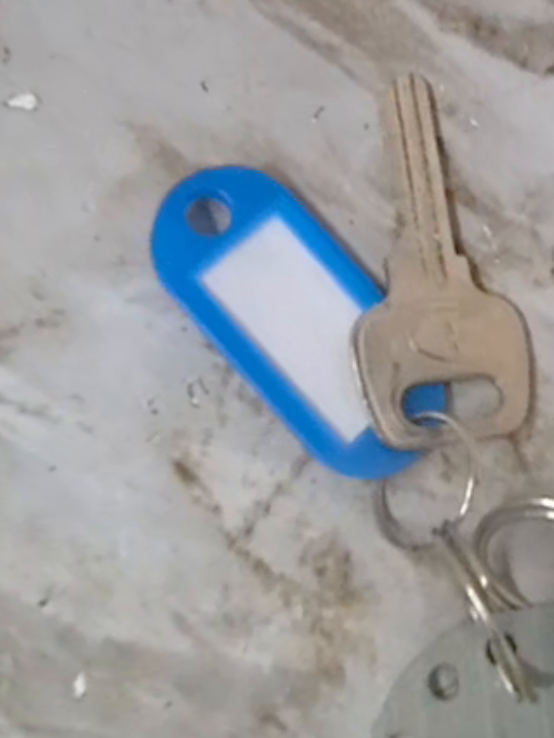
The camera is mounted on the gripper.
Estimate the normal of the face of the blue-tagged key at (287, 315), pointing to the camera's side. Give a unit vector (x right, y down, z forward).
(0.00, -0.23, -0.97)
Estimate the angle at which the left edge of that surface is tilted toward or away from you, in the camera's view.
toward by 1 deg
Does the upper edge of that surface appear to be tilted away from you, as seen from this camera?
yes
